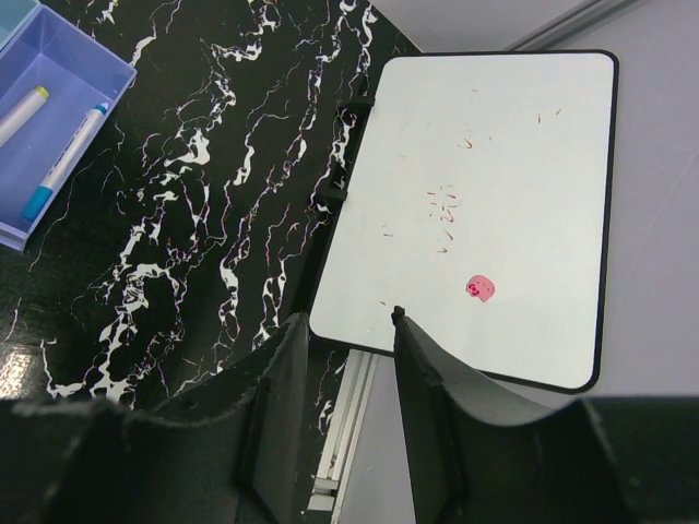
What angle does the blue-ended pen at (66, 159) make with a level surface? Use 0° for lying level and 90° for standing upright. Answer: 3°.
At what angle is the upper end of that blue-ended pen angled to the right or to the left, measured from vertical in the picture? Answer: Right by 33°.
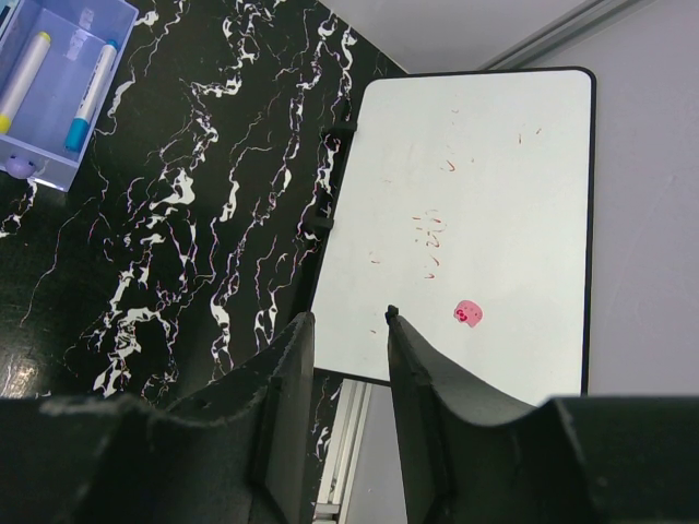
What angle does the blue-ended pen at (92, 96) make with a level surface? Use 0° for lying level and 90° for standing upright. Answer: 1°.
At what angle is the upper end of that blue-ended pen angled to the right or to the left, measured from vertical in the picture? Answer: Right by 21°.
